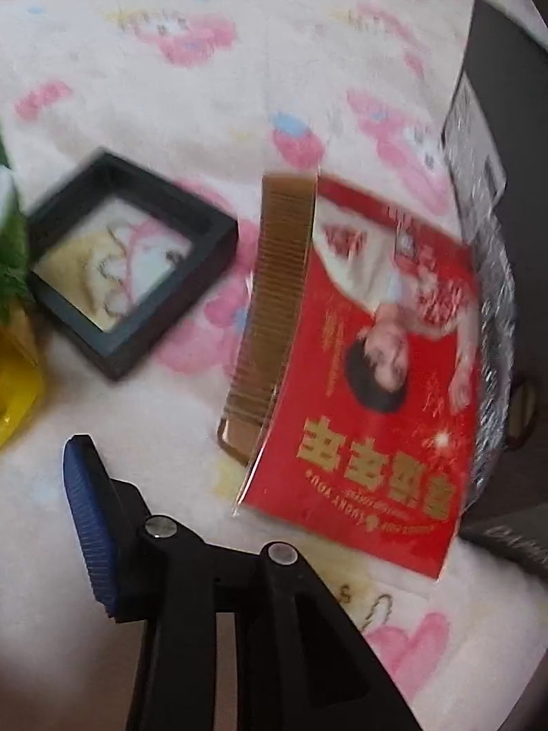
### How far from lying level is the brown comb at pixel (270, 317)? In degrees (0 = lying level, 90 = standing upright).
1 deg

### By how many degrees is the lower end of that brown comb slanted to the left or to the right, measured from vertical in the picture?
left by 12 deg

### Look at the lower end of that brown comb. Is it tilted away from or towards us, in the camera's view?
towards

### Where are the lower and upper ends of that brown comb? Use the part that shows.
(230, 460) and (289, 171)

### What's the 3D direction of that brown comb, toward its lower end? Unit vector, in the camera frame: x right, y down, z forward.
[-0.22, 0.88, -0.41]

